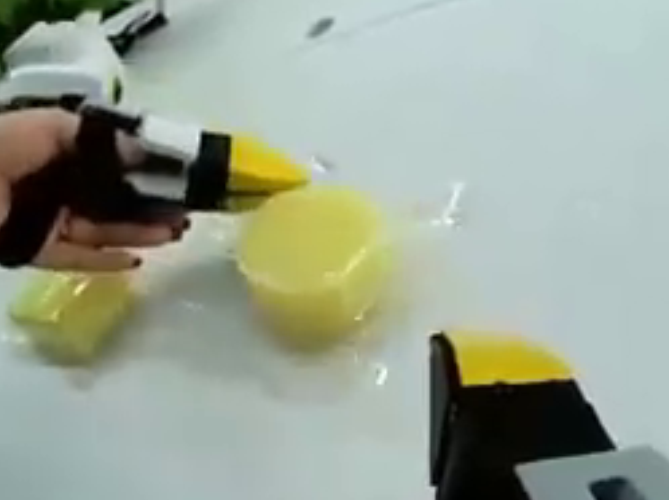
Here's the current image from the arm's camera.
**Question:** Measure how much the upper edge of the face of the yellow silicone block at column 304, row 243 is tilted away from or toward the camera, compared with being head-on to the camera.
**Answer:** 41 degrees away

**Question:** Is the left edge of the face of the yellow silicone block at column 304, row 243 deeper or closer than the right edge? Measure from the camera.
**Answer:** deeper

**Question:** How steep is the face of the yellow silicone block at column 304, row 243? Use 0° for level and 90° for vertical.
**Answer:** 10 degrees

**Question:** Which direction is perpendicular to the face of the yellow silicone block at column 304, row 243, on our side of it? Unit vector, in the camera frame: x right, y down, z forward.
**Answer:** x=-0.29, y=-0.60, z=-0.74

